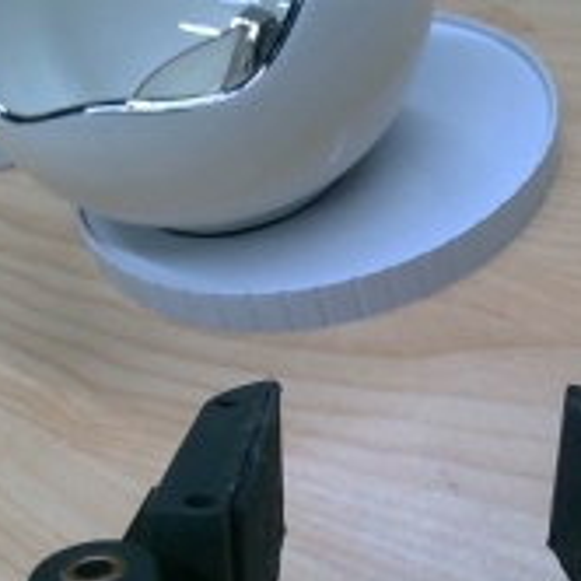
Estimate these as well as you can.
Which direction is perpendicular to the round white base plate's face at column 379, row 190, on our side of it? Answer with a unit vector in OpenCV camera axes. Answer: [-0.23, -0.74, -0.63]
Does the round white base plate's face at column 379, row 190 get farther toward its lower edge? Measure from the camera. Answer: no
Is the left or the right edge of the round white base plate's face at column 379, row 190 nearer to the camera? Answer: the right edge
